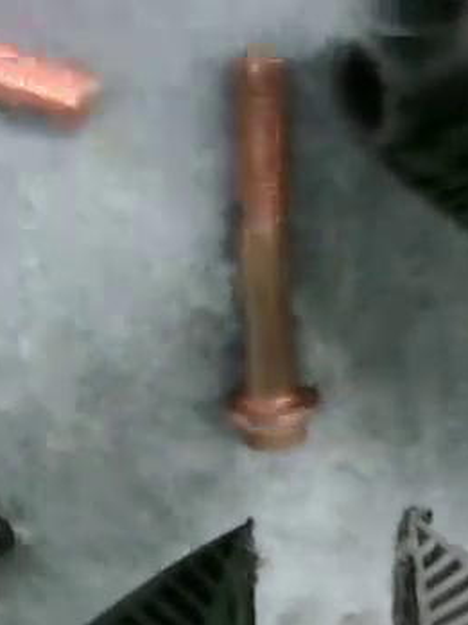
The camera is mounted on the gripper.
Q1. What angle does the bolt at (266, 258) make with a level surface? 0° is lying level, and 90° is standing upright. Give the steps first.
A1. Ends: upper (257, 45); lower (274, 449)
Axis, lower to upper (right, down, forward): [-0.05, -0.95, -0.32]
Up: [-0.03, 0.36, -0.93]
Result: 2 degrees

